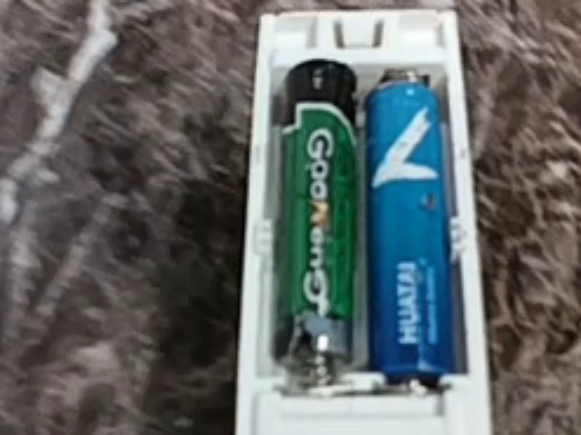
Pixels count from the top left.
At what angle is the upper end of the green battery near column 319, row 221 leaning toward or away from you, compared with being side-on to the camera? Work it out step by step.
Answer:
Ends: upper column 324, row 60; lower column 315, row 382
Axis, lower to upper (right, down, forward): x=0.04, y=-0.87, z=0.49
Result: Away by 30°
